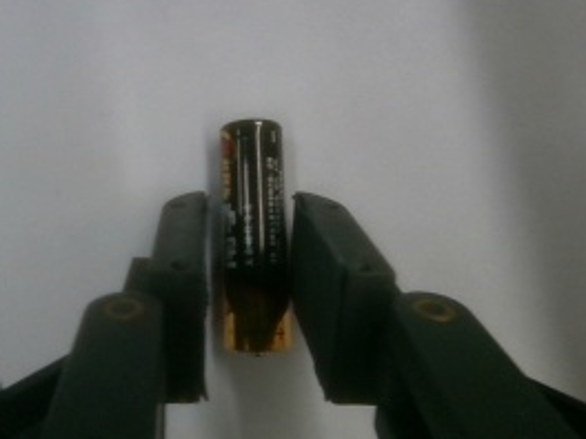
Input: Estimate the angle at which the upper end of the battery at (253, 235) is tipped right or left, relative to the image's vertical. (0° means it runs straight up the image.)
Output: 1 deg left
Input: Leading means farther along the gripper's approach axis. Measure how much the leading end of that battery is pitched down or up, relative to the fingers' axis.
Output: 66 deg up
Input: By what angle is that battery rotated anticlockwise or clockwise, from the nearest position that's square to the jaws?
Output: 1 deg anticlockwise
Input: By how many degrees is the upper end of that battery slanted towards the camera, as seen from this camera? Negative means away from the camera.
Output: -2
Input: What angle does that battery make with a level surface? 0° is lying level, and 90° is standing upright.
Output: 3 deg
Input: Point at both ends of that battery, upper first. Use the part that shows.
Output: (250, 120) and (255, 353)
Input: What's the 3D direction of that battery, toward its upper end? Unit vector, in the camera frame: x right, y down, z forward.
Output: [-0.03, -1.00, 0.06]
